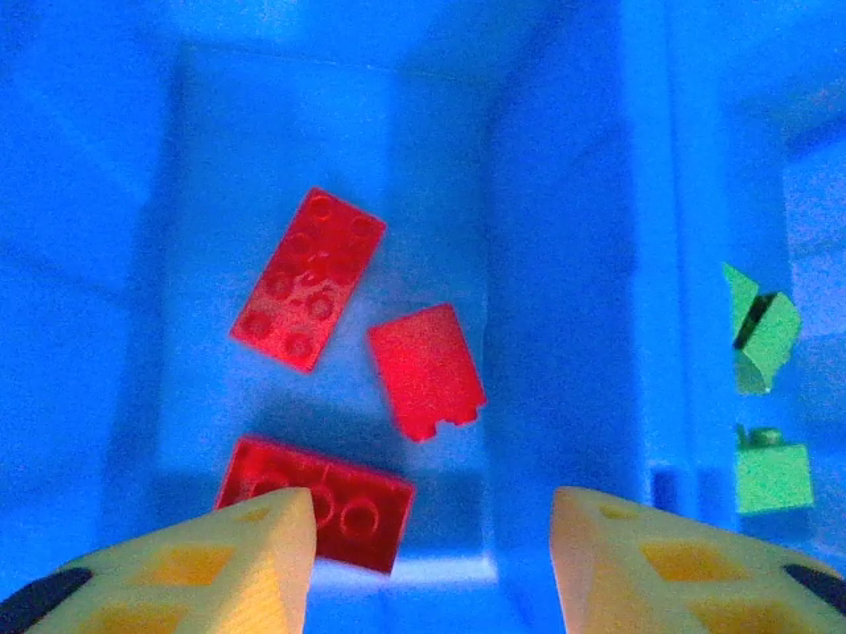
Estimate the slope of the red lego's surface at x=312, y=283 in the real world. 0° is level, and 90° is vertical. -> 1 degree.
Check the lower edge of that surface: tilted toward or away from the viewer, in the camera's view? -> Toward.
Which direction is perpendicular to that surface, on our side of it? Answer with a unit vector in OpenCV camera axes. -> [0.16, -0.13, -0.98]
